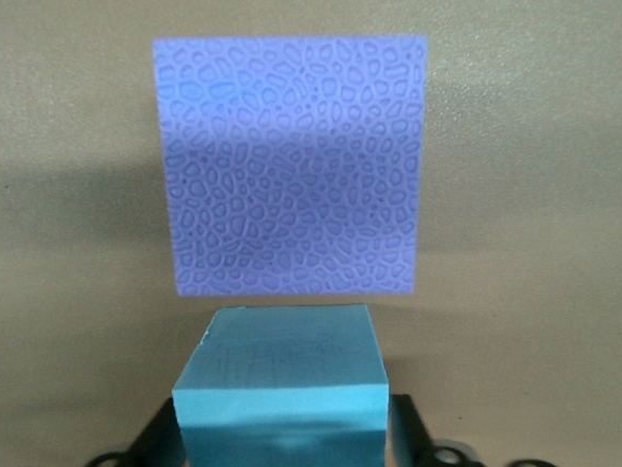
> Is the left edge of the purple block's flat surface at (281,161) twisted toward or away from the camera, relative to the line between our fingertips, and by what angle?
0 degrees
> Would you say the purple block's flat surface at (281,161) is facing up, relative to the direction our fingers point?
No
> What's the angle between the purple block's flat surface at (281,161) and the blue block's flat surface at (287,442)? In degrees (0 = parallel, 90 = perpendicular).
3 degrees
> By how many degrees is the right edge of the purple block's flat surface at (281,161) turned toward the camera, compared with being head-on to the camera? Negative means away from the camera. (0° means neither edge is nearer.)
4
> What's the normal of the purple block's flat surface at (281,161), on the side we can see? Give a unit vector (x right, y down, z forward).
(-0.01, 0.26, -0.97)
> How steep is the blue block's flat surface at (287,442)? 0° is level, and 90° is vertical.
1 degree
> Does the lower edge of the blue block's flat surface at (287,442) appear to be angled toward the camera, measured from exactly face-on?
No
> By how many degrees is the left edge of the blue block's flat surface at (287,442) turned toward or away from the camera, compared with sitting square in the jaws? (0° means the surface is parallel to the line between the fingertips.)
1 degree away
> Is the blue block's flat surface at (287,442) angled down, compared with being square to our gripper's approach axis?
Yes
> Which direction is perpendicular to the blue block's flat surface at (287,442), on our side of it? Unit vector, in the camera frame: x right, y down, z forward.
(-0.03, 0.21, -0.98)
